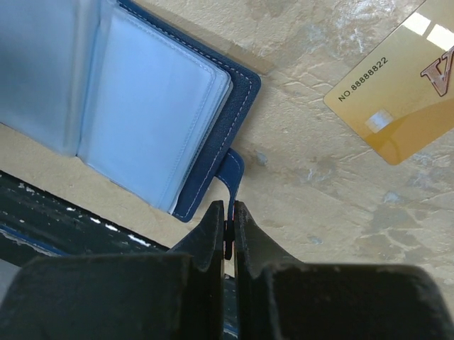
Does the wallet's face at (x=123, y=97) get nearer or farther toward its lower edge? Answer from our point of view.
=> farther
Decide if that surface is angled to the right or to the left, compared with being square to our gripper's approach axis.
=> left
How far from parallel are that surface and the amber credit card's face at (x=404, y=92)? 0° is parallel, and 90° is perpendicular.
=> 3°
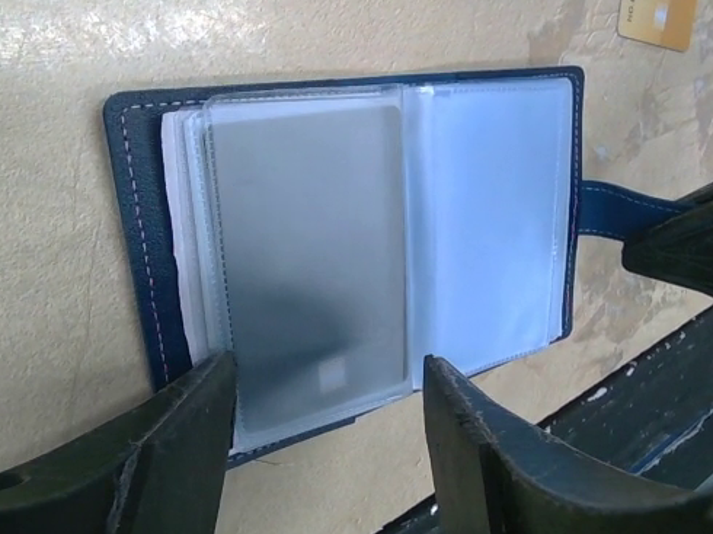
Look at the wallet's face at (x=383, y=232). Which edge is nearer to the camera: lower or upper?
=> upper
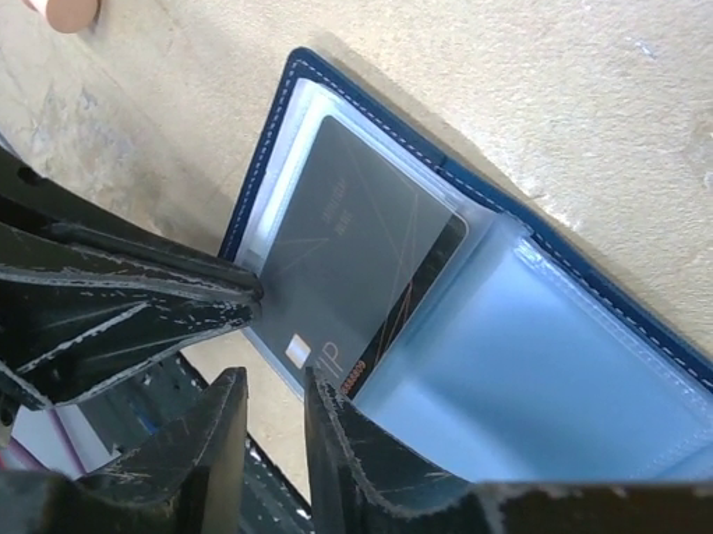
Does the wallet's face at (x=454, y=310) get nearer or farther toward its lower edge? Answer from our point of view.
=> farther
